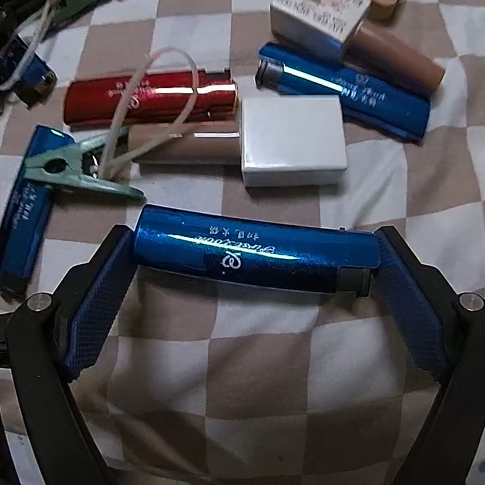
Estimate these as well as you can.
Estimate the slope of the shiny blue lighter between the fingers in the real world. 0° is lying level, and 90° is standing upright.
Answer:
1 degree
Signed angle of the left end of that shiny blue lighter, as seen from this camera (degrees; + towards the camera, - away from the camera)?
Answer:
0
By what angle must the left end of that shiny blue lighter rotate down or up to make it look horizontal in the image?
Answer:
turn it down by 6 degrees
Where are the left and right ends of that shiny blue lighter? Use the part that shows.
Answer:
(133, 237) and (380, 262)
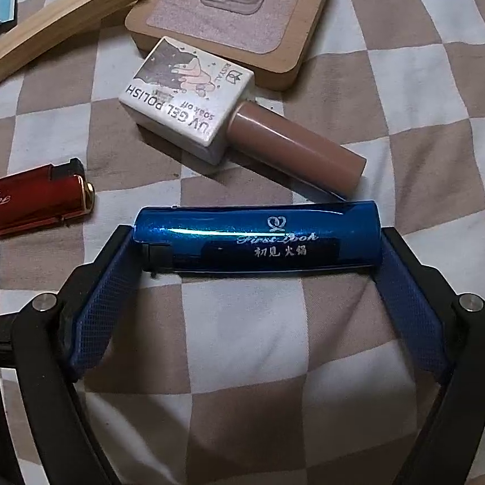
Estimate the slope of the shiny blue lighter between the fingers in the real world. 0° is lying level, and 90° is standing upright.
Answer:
1 degree
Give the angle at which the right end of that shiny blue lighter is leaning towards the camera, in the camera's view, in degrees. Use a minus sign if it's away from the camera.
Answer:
1
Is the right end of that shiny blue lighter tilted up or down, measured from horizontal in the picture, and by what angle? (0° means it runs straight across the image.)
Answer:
up by 2 degrees
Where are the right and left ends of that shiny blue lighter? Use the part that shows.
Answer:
(381, 232) and (133, 241)
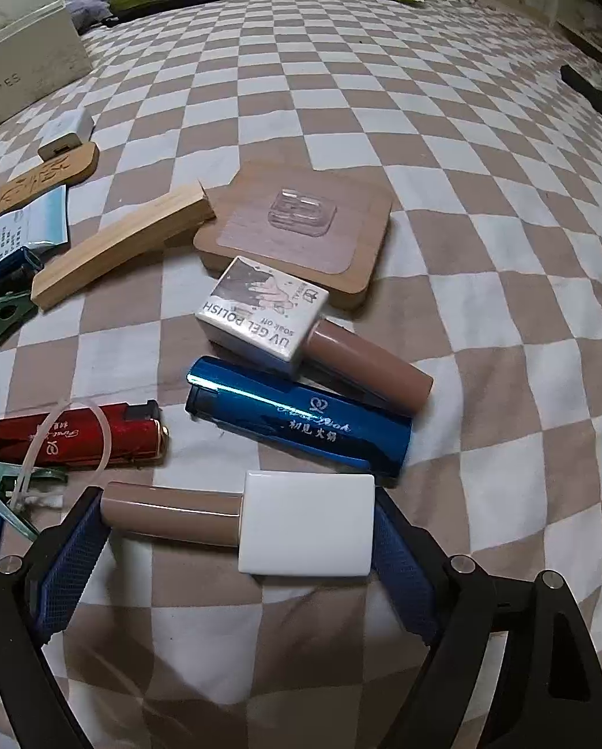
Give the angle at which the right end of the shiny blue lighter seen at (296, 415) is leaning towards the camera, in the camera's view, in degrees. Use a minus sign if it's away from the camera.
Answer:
6
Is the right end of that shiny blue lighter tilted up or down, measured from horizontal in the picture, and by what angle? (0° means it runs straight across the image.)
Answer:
down by 18 degrees
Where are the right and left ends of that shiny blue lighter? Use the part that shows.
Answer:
(406, 451) and (186, 380)
